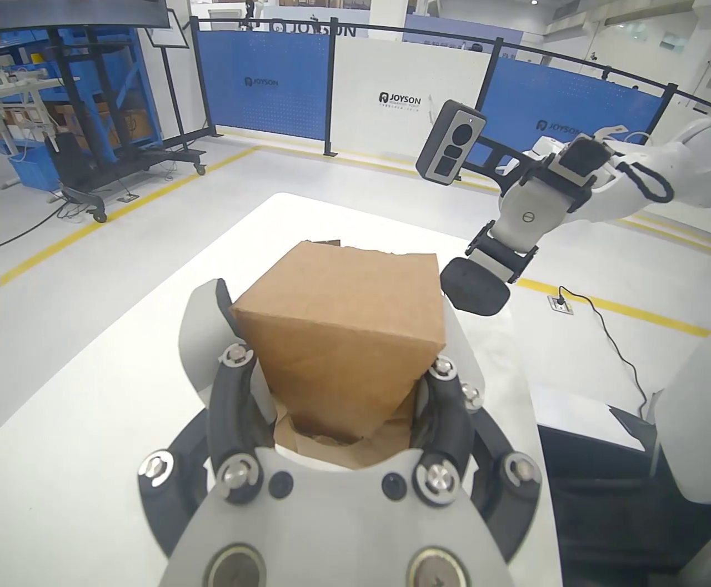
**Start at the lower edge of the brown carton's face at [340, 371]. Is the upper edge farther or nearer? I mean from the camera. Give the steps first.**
Normal (right, down, forward): x=-0.19, y=0.51, z=-0.84
Result: nearer

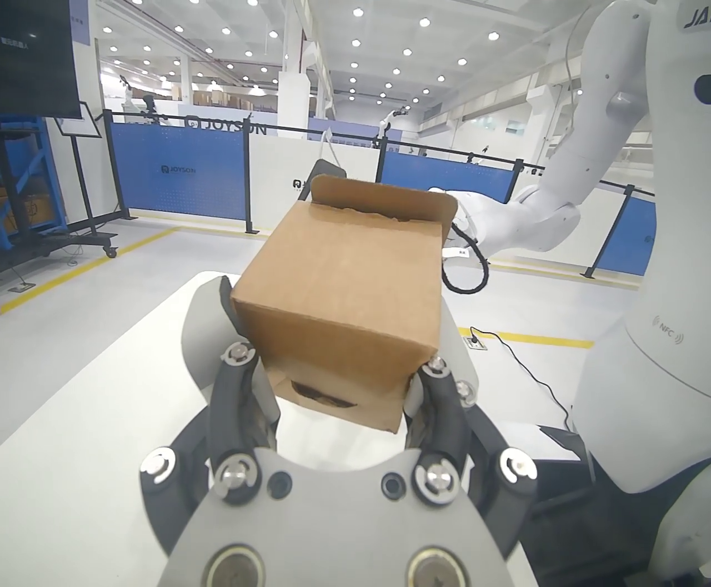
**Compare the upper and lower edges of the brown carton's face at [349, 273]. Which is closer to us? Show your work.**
Normal (right, down, forward): x=0.09, y=-0.66, z=-0.74
Result: lower

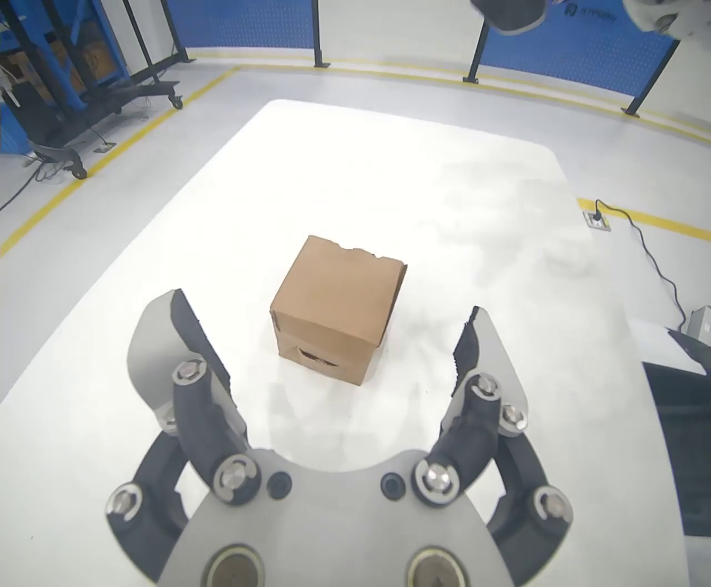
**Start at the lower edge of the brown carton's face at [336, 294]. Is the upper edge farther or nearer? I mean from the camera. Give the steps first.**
Normal (right, down, forward): x=0.07, y=-0.57, z=-0.82
Result: farther

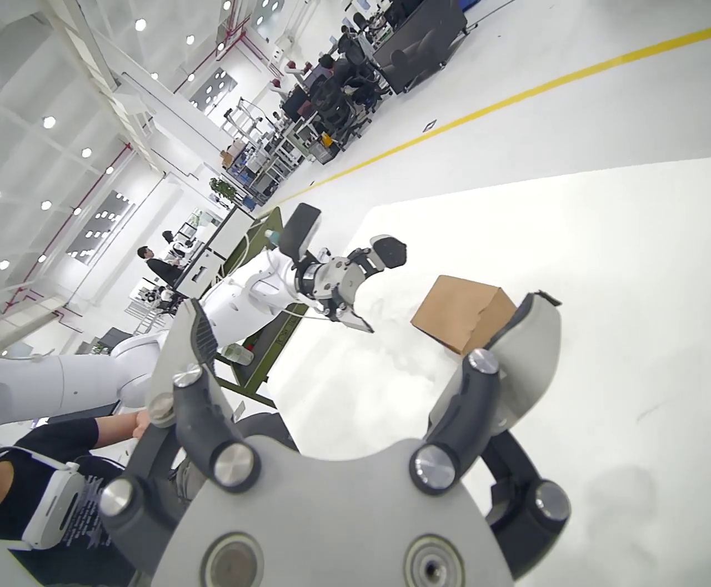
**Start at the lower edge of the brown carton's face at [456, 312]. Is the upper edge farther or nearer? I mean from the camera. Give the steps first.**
Normal (right, down, forward): x=-0.70, y=-0.41, z=-0.58
Result: farther

